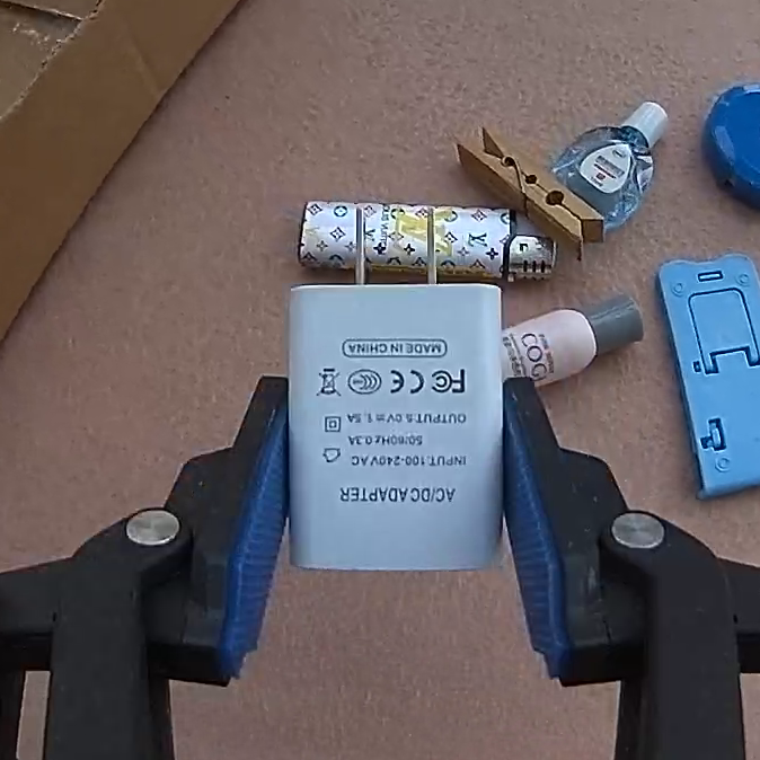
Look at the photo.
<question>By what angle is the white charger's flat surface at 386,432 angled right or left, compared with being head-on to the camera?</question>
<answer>0 degrees</answer>
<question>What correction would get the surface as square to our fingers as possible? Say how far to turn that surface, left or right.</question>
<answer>turn it left by 1 degree</answer>
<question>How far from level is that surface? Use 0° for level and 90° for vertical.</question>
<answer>11 degrees</answer>
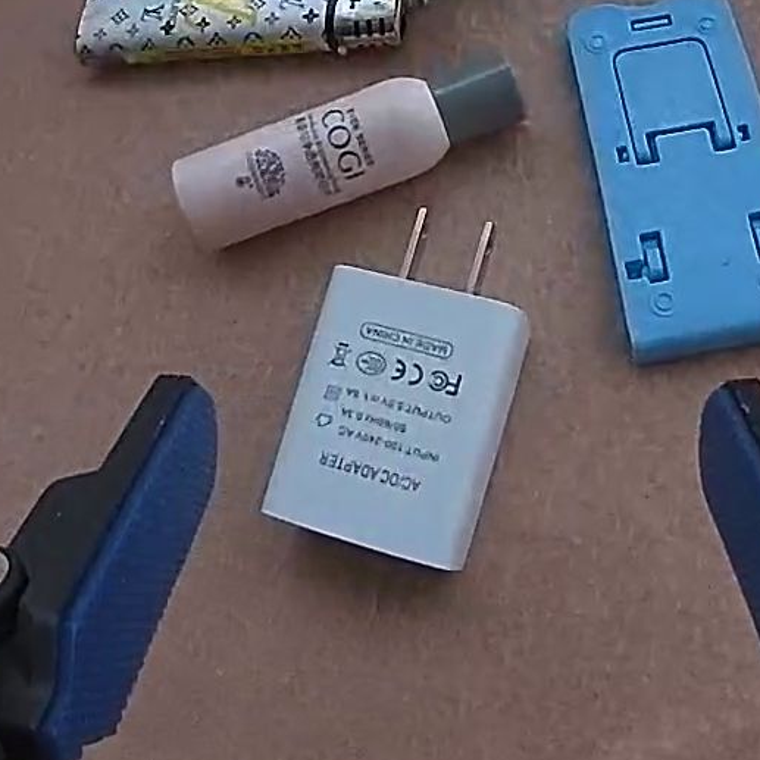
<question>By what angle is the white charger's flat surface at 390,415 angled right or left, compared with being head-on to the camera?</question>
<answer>left by 10 degrees</answer>
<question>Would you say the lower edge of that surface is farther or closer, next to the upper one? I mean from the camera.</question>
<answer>closer</answer>
